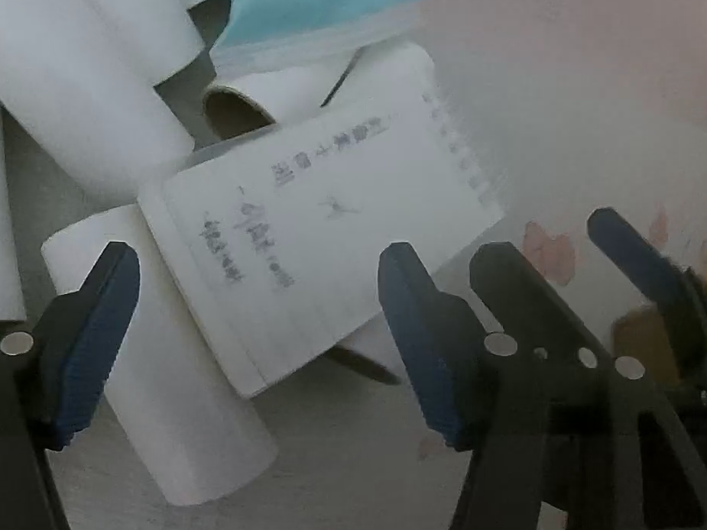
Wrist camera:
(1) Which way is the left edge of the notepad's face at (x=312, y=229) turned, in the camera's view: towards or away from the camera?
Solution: towards
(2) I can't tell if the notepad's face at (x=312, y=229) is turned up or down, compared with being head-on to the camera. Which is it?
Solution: up
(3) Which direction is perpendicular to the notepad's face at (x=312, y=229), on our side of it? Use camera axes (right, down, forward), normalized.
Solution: [0.49, -0.14, -0.86]
